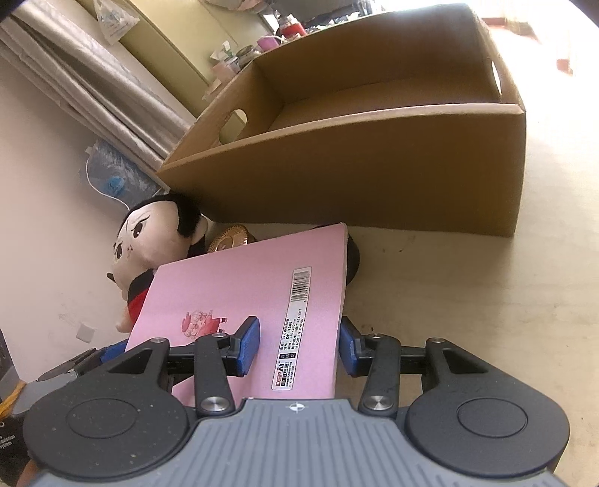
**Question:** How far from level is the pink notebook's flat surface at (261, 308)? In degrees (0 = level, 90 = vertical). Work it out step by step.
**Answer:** Normal (right, down, forward): [-0.42, -0.60, -0.68]
Up: [-0.51, -0.48, -0.71]
Result: 8 degrees.

